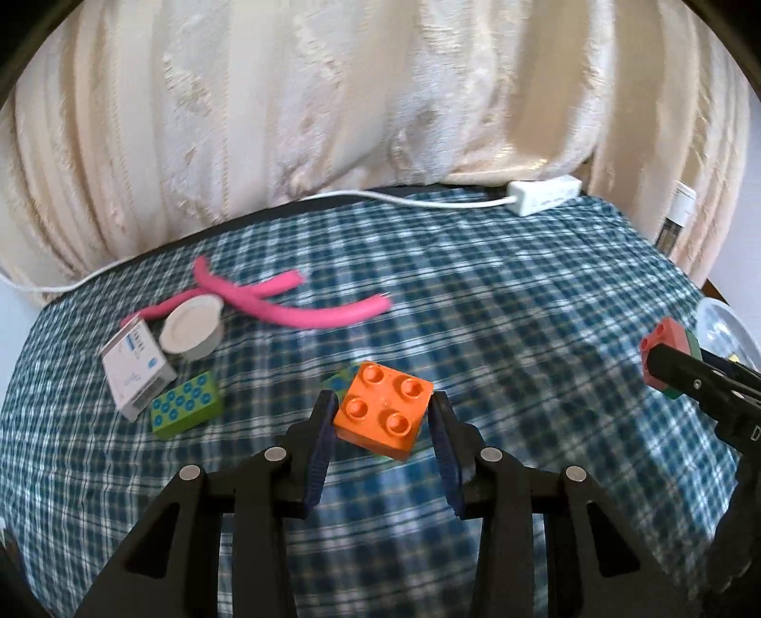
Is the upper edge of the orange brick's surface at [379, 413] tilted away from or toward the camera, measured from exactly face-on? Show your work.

Normal (right, down, forward): x=0.04, y=-0.54, z=-0.84
Result: Away

